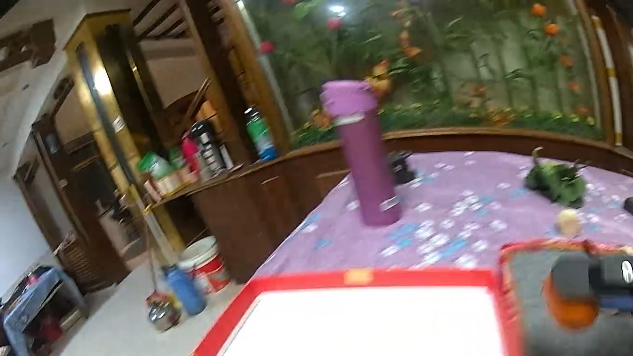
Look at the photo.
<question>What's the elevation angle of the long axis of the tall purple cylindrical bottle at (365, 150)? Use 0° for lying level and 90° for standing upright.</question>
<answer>87°</answer>
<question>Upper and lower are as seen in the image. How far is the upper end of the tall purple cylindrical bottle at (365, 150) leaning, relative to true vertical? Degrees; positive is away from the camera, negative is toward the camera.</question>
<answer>-1</answer>
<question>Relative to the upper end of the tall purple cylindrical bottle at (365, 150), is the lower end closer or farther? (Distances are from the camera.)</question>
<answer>farther</answer>
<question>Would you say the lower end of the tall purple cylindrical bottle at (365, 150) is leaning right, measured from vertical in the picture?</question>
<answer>yes</answer>
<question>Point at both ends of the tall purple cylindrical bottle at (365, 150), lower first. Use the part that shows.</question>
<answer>(383, 226) and (342, 77)</answer>
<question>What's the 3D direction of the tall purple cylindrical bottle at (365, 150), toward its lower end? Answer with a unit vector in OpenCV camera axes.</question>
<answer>[0.30, 0.93, 0.22]</answer>
